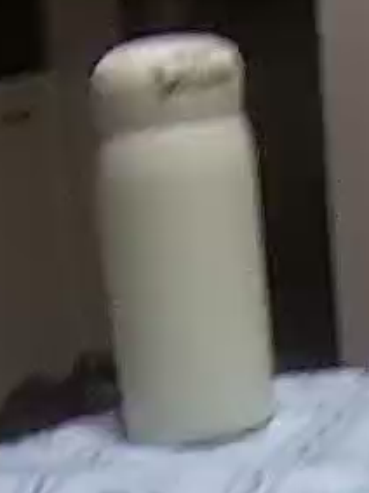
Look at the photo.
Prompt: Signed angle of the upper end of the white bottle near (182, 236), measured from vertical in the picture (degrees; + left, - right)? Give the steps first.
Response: Ends: upper (172, 31); lower (198, 444)
Result: 4

